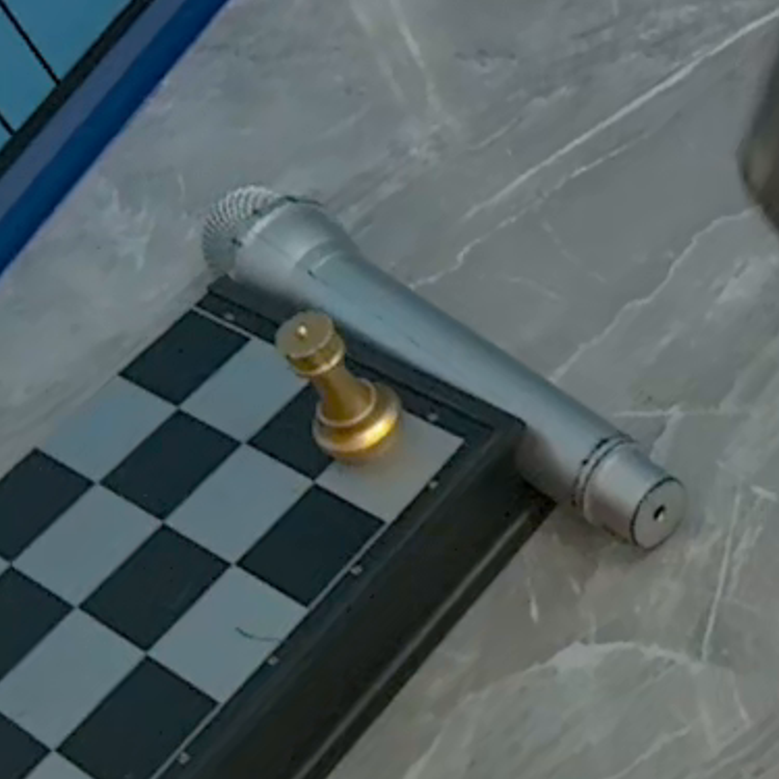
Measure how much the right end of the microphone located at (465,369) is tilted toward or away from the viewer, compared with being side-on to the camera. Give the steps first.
Ends: right (681,522); left (221,196)
Axis, left to right (right, down, forward): x=0.59, y=0.43, z=-0.68
Result: toward the viewer by 42 degrees
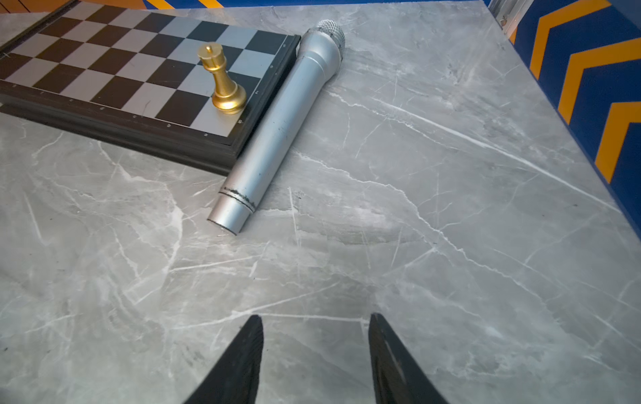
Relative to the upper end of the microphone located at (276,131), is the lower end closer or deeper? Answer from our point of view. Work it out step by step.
Ends: lower (220,227); upper (338,25)
Axis, upper to lower (right, down, forward): x=-0.39, y=0.85, z=-0.36
Result: closer
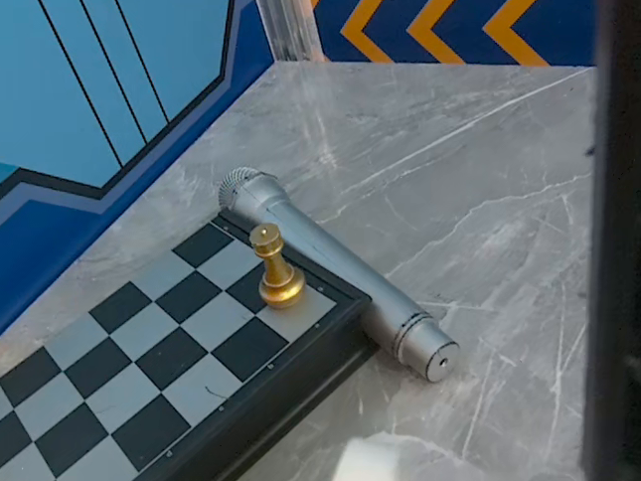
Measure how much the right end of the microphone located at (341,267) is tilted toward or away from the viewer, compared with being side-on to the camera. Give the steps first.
Ends: right (453,367); left (231,169)
Axis, left to right (right, down, forward): x=0.57, y=0.47, z=-0.68
Result: toward the viewer by 42 degrees
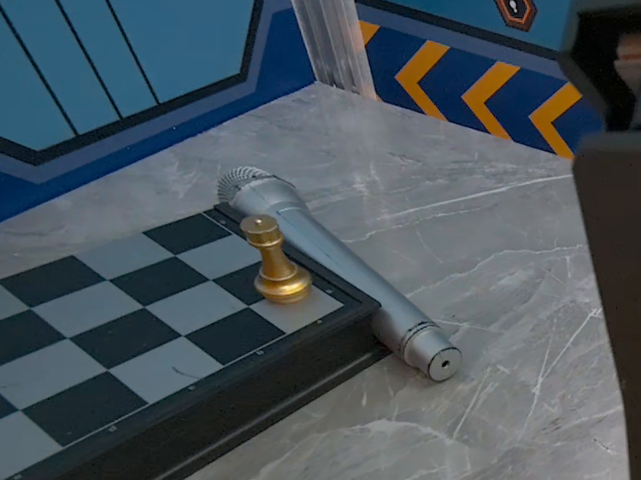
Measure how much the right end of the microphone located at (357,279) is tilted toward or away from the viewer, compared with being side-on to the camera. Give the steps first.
Ends: right (454,373); left (237,162)
Axis, left to right (right, down, forward): x=0.44, y=0.48, z=-0.76
Result: toward the viewer by 48 degrees
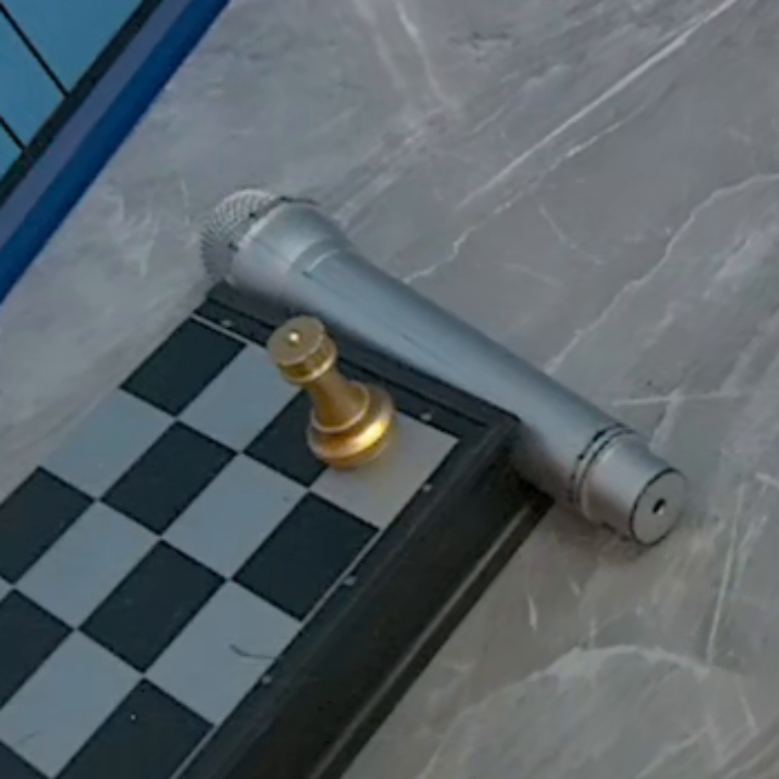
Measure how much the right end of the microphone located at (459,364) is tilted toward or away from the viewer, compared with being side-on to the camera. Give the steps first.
Ends: right (680,514); left (219,200)
Axis, left to right (right, down, forward): x=0.60, y=0.42, z=-0.68
Result: toward the viewer by 43 degrees
